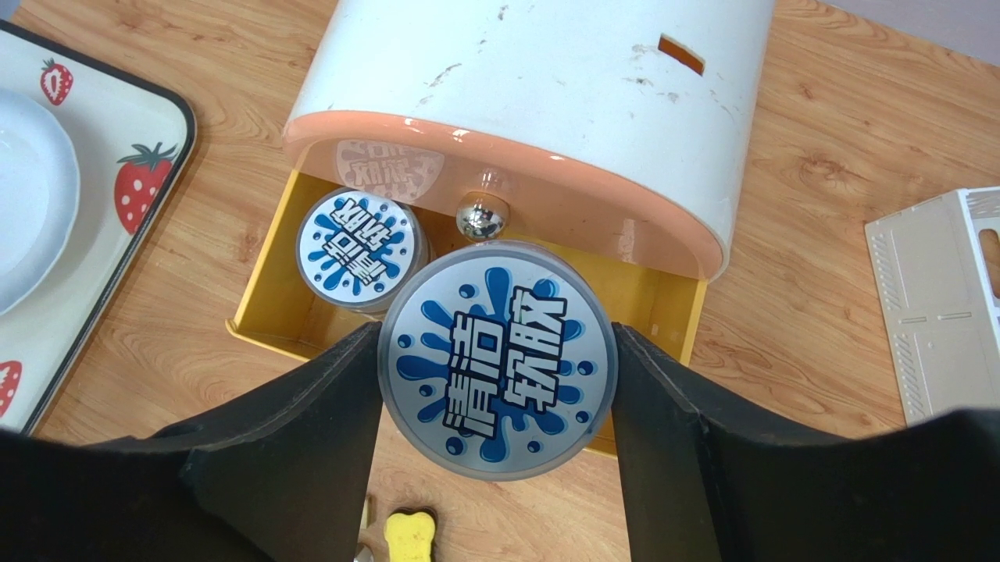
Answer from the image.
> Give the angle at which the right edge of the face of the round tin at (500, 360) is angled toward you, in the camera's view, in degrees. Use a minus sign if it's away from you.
3
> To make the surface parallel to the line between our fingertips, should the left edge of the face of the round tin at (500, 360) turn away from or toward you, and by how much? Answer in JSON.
{"turn": "toward", "degrees": 2}
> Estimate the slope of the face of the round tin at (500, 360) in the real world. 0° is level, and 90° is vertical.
12 degrees
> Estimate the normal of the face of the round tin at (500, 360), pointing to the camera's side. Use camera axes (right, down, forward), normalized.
[-0.04, 0.05, -1.00]
